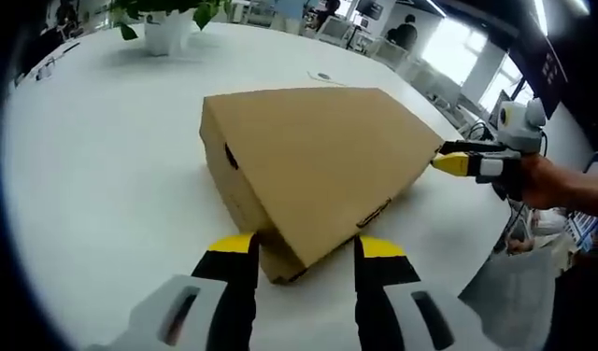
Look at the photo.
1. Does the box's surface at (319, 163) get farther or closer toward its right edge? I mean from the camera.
farther
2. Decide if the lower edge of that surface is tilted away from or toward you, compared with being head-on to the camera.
toward me
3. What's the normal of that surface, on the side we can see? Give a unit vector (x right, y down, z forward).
x=0.27, y=-0.60, z=-0.76
